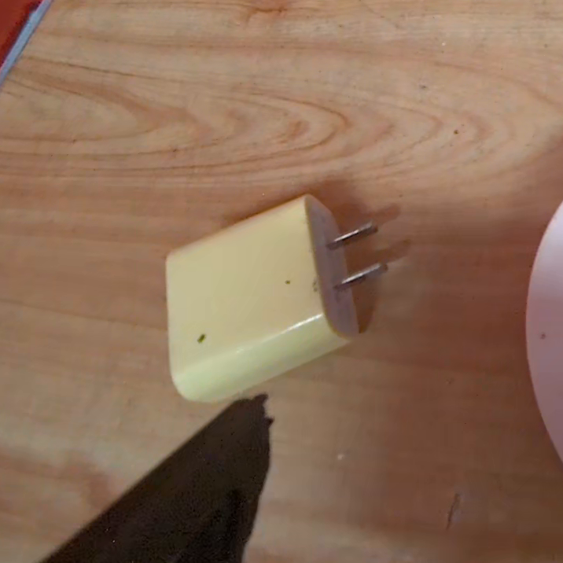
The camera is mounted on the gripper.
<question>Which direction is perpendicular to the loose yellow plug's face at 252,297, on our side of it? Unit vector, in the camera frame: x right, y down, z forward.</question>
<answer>[-0.46, -0.23, -0.86]</answer>
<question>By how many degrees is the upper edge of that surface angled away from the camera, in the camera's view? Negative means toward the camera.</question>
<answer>14</answer>
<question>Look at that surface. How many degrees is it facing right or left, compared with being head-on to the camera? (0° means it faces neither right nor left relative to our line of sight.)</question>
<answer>30° left.</answer>
